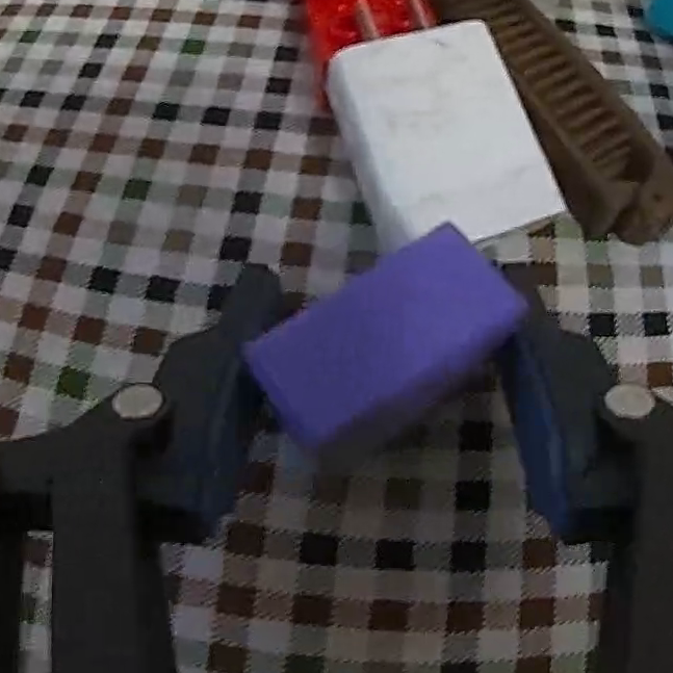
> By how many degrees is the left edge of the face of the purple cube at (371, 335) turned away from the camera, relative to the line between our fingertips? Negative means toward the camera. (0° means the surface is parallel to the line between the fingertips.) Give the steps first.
Normal (right, down, forward): x=-0.01, y=-0.33, z=-0.94
Line between the fingertips: x=1.00, y=0.02, z=-0.07
Result: -3
